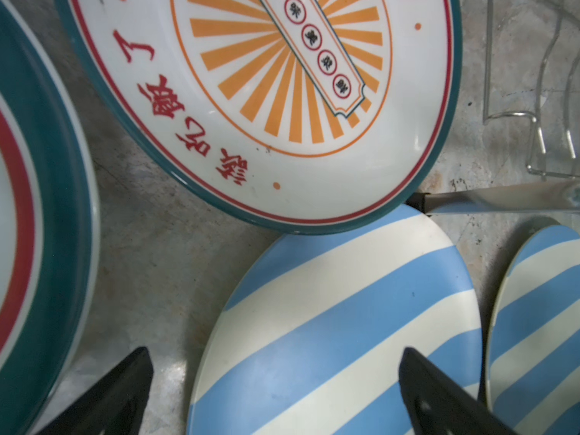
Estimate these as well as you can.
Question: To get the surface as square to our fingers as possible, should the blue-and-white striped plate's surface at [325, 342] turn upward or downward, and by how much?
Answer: turn it 26 degrees down

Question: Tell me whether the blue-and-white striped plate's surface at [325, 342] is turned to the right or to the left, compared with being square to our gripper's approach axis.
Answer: right

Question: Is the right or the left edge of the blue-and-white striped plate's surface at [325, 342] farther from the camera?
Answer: right

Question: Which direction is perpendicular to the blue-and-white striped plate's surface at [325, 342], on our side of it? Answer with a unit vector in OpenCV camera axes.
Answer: x=0.45, y=0.04, z=-0.89

